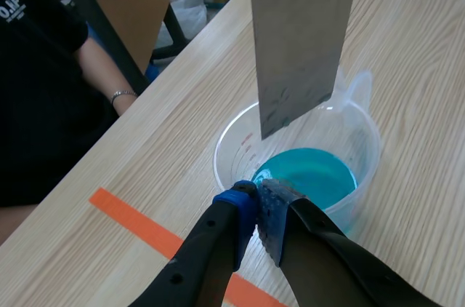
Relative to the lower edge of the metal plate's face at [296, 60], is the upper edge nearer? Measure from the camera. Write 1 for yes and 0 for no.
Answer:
1
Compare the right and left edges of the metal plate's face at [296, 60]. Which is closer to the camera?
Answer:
The left edge
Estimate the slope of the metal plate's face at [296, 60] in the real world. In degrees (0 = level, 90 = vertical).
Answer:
85°
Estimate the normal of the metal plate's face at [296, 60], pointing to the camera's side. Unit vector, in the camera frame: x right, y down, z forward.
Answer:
(0.52, 0.63, -0.58)
